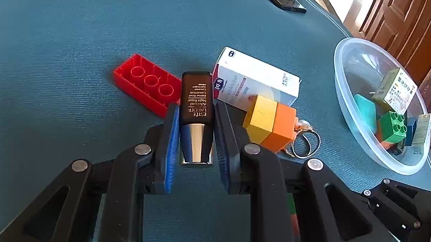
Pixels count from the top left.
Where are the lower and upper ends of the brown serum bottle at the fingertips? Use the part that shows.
(x=195, y=166) and (x=197, y=71)
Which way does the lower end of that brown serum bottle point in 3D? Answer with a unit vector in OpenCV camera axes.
x=0.02, y=0.96, z=-0.29
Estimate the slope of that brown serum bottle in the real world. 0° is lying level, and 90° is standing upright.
13°
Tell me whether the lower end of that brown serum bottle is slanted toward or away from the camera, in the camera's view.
toward the camera
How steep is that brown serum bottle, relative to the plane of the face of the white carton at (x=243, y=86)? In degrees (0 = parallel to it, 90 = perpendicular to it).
62°
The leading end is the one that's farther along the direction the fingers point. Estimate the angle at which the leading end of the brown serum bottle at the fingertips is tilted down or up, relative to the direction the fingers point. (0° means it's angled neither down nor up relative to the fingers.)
40° up
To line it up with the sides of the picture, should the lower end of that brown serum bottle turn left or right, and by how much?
turn it 1° right
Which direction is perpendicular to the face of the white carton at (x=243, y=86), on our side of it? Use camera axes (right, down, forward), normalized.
x=-0.33, y=0.76, z=-0.56
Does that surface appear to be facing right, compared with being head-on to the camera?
no
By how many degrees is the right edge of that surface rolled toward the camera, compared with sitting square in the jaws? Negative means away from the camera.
24
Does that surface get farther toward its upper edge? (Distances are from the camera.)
no
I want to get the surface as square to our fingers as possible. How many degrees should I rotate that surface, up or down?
turn it 22° up
